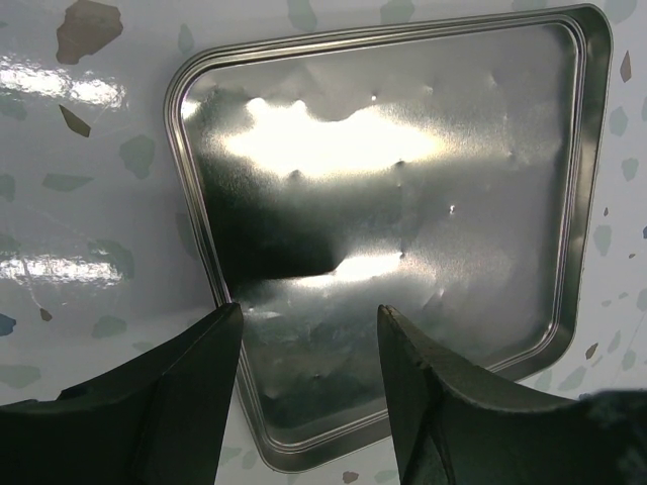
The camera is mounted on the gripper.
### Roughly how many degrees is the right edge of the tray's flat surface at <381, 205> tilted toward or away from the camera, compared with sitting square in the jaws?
19° away from the camera

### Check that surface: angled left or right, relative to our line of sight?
Right

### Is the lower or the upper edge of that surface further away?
The lower edge

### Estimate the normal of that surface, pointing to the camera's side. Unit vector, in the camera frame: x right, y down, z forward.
[0.32, 0.32, -0.89]

